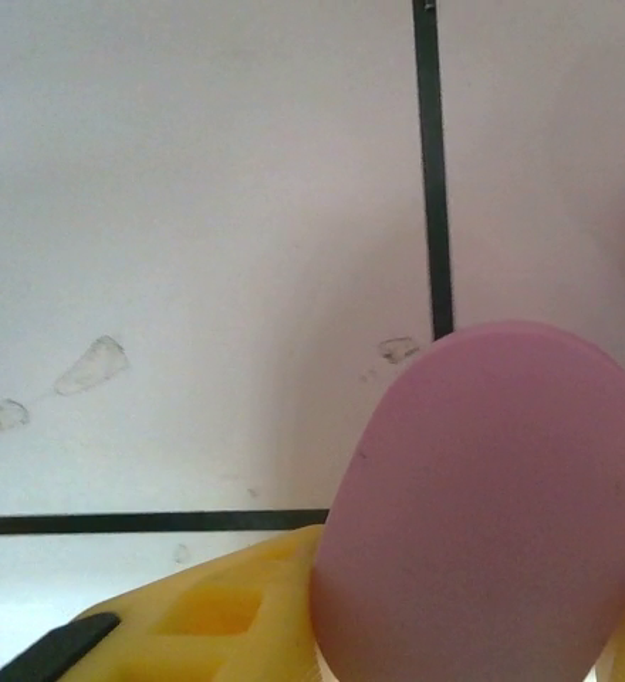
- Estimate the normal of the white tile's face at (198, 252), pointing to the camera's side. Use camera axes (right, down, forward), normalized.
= (-0.32, 0.08, -0.94)
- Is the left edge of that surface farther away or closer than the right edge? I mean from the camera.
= Farther away.
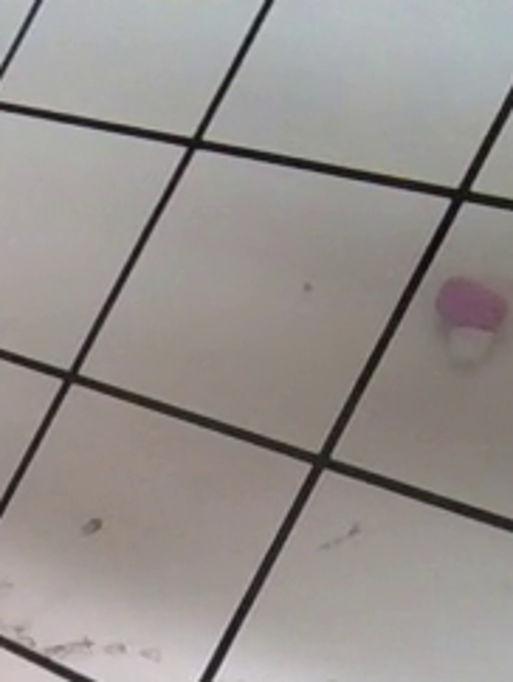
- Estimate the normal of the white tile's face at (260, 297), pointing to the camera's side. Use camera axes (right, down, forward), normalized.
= (-0.20, -0.47, -0.86)
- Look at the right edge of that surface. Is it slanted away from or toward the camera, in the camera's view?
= Toward.
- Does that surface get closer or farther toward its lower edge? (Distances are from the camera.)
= Closer.
